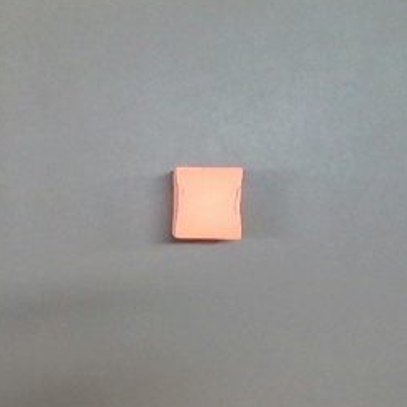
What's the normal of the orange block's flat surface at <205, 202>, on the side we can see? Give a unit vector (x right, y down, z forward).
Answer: [0.06, 0.00, -1.00]
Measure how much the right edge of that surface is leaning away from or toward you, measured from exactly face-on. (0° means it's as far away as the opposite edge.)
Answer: 4 degrees away.
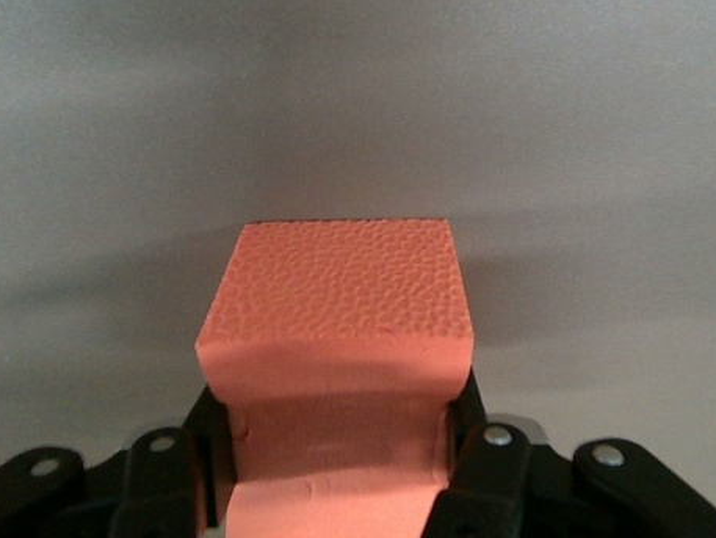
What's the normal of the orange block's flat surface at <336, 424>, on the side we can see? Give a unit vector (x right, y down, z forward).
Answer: [0.00, 0.51, -0.86]
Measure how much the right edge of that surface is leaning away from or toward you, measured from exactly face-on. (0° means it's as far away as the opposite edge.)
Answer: 2 degrees toward.
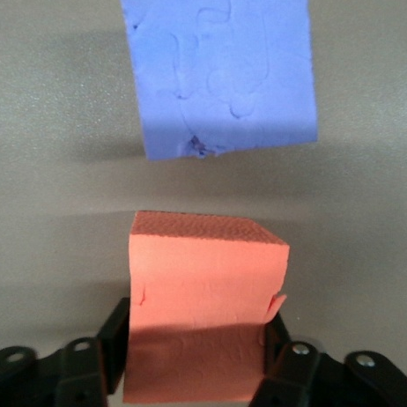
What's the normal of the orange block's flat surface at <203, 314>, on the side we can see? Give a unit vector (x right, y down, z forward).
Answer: [0.10, 0.21, -0.97]
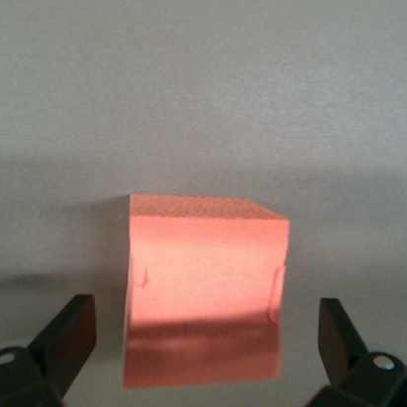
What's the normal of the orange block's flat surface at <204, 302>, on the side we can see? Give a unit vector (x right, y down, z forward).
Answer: [0.18, 0.12, -0.98]
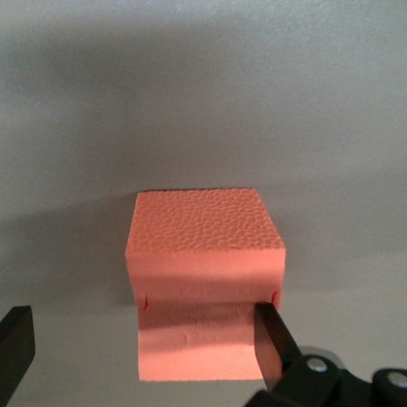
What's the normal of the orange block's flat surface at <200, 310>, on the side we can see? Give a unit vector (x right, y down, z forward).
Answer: [0.03, 0.37, -0.93]
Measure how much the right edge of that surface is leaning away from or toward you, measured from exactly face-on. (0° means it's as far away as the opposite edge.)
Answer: 1 degree away.
